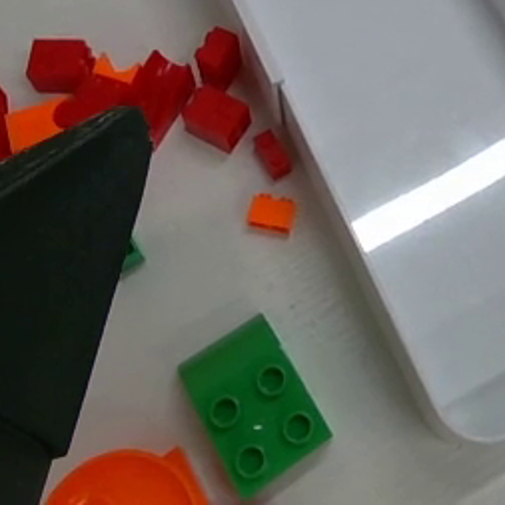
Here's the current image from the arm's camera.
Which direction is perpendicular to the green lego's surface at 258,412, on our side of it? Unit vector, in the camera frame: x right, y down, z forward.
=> x=-0.08, y=-0.30, z=-0.95
